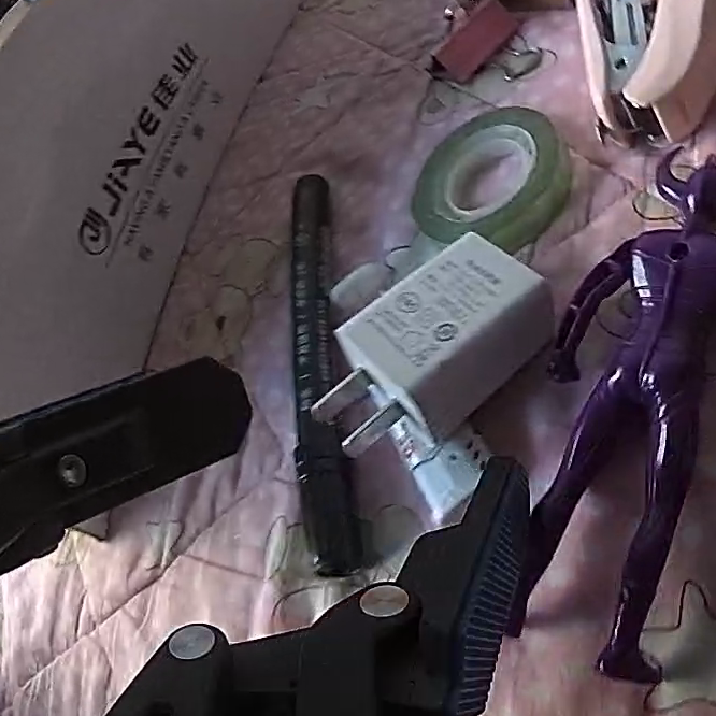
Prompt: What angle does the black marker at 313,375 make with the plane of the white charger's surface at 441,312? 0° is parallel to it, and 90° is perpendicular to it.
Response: 6 degrees

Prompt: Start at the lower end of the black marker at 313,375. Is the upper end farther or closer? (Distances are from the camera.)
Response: Farther

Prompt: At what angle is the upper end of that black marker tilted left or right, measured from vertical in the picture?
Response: Left by 4 degrees

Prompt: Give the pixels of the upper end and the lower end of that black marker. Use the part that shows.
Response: 310,174 and 336,575

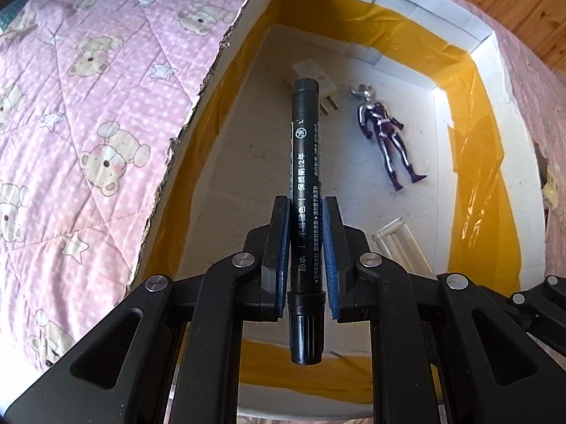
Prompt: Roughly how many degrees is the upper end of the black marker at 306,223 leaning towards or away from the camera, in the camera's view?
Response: Away by 8 degrees

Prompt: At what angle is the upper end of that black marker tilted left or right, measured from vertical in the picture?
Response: 0 degrees

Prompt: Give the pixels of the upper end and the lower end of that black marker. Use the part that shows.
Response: 305,78 and 306,365

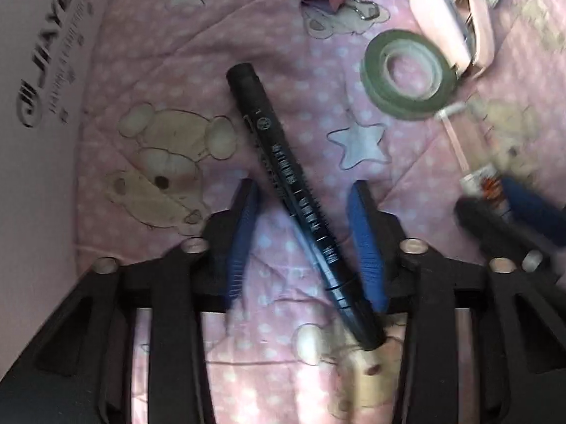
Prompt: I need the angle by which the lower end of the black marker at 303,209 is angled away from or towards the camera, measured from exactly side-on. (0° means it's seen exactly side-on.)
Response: 0 degrees

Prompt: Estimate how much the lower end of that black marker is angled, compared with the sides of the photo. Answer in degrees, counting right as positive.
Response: 27

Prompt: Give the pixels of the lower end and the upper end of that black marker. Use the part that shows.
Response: 377,347 and 236,65

